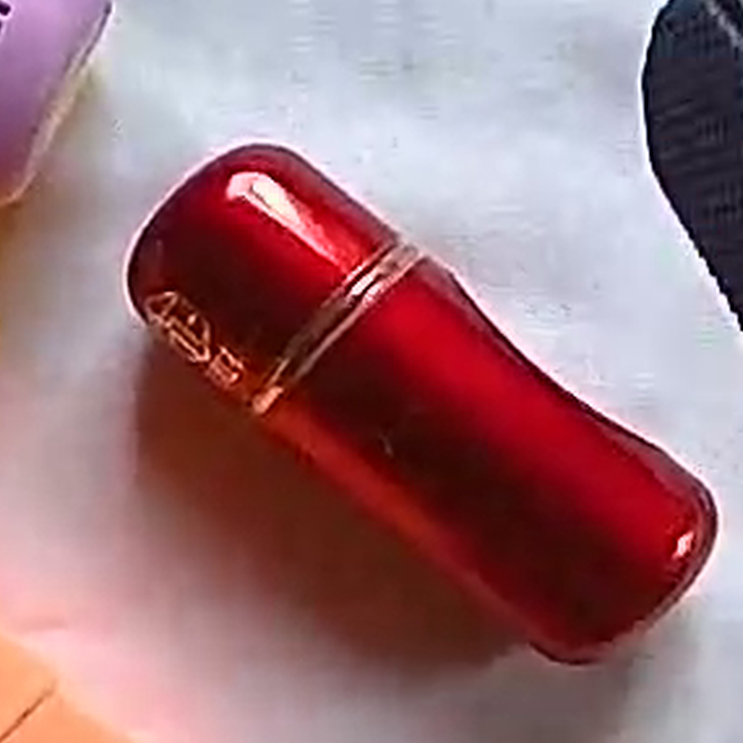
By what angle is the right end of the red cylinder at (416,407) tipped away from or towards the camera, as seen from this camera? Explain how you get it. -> Ends: right (664,611); left (174,190)
Axis, left to right (right, down, forward): x=0.74, y=0.68, z=-0.03
Result: 0 deg.
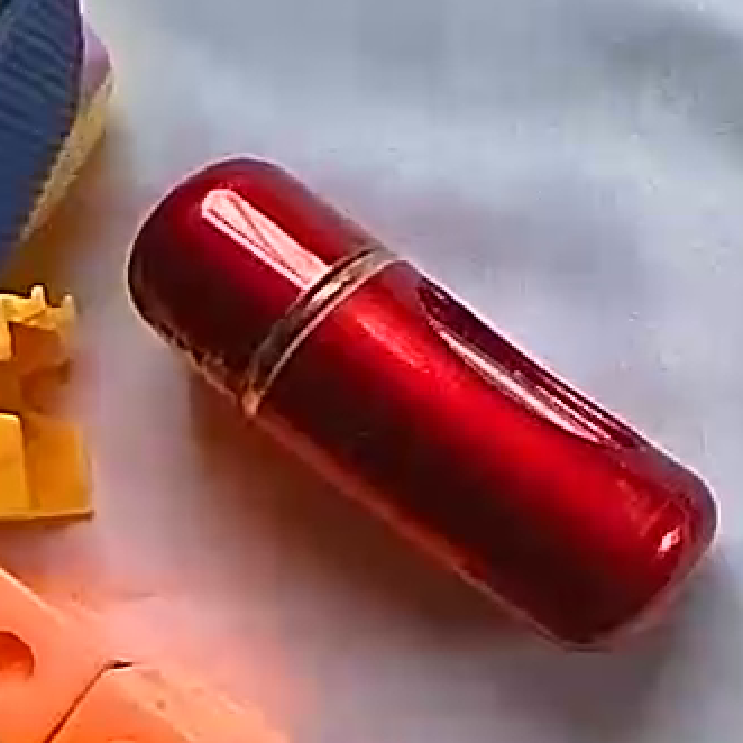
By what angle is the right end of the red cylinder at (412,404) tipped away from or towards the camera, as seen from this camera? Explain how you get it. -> Ends: right (669,593); left (170,194)
Axis, left to right (right, down, forward): x=0.74, y=0.65, z=-0.18
Result: Towards the camera by 8 deg.
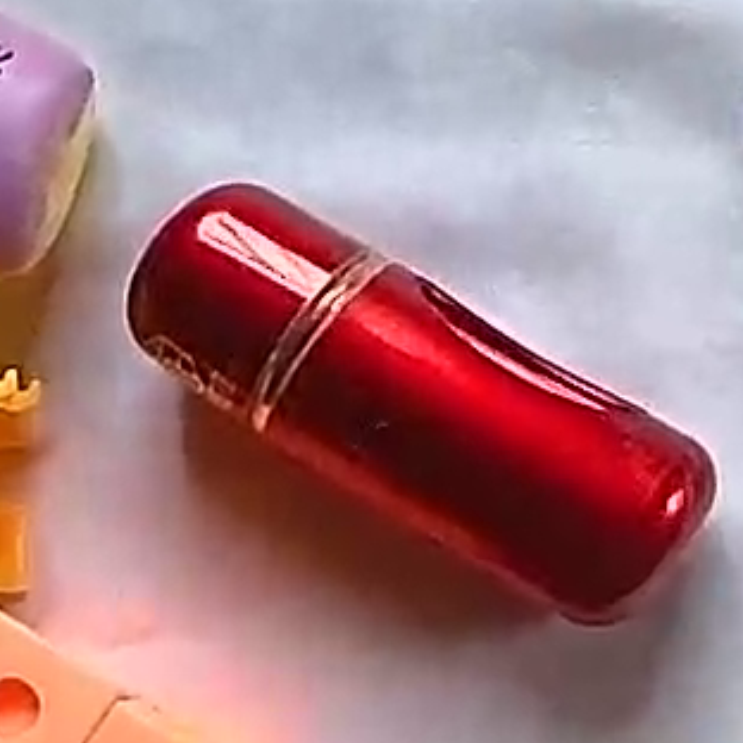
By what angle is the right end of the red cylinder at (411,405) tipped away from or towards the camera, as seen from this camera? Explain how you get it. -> Ends: right (678,558); left (152,235)
Axis, left to right (right, down, forward): x=0.82, y=0.55, z=-0.17
Result: Towards the camera by 8 deg.
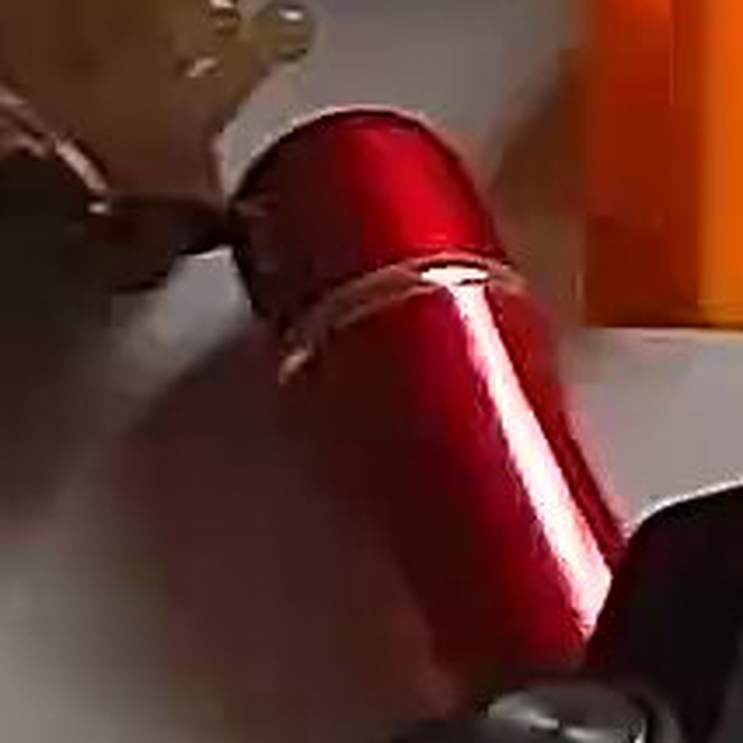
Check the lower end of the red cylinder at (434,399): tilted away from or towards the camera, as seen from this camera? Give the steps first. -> Ends: lower (563,678); upper (317,115)
Axis, upper to lower (right, down, forward): x=0.34, y=0.83, z=-0.44
Result: Towards the camera.
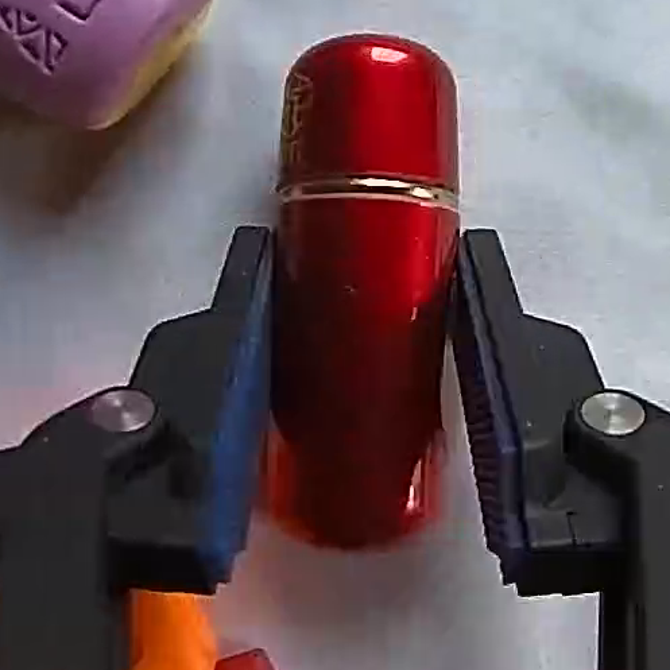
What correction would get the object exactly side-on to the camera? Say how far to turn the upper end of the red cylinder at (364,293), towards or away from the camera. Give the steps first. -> Ends: upper (382,34); lower (345,550)
Axis, lower to upper (right, down, forward): x=0.07, y=-0.99, z=-0.10
Result: Turn it away from the camera by 3 deg.
